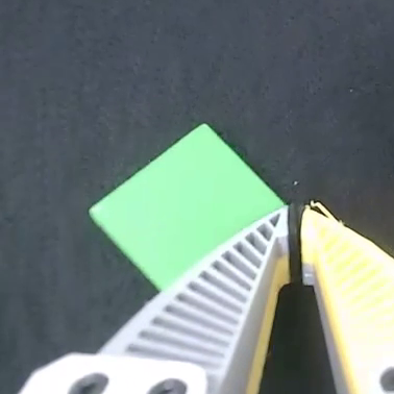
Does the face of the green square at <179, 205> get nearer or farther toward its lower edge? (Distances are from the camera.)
Nearer
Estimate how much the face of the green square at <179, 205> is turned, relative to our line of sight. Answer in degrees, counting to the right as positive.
-3
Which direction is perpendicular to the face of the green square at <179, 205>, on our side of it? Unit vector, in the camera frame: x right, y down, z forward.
x=-0.01, y=-0.20, z=-0.98
